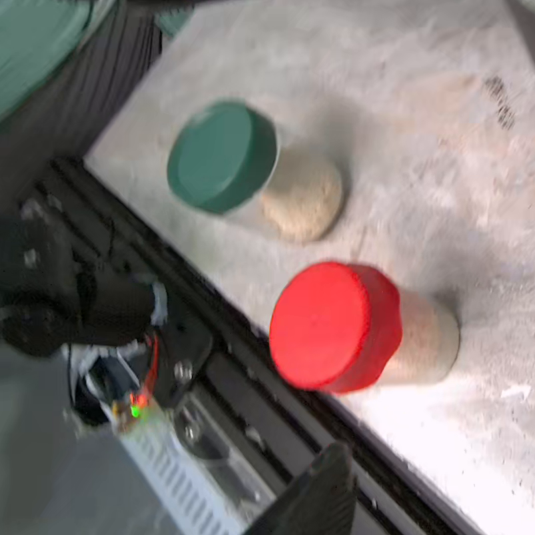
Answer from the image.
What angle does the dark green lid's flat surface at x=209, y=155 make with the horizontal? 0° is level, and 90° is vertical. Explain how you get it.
Normal (right, down, forward): x=-0.67, y=-0.16, z=-0.72
Up: x=-0.67, y=-0.24, z=-0.70
Result: 5 degrees
